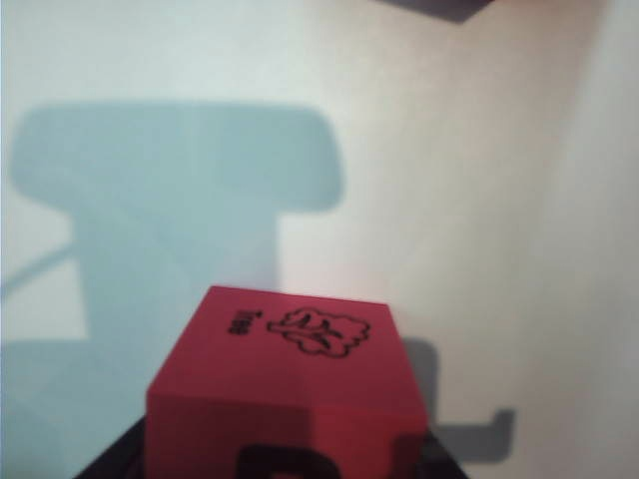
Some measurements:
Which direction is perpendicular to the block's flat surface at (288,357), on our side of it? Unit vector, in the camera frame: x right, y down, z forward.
[0.12, -0.96, -0.26]
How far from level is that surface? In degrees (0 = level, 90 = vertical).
89 degrees
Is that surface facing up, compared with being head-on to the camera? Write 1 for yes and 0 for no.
1
